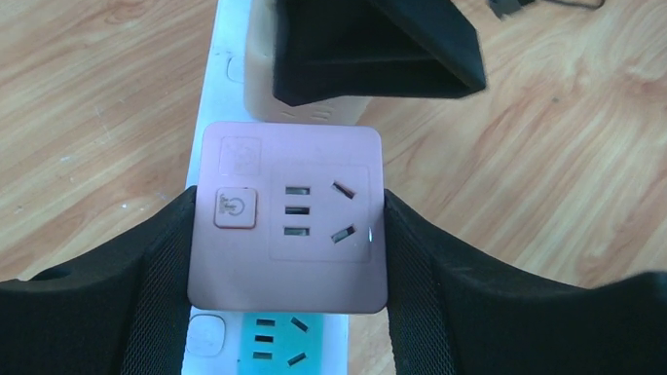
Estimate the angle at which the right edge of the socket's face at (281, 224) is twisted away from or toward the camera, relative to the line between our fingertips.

2 degrees away from the camera.

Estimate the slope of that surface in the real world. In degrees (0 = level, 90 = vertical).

7 degrees.

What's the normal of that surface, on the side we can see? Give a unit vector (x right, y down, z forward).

x=0.12, y=-0.20, z=-0.97

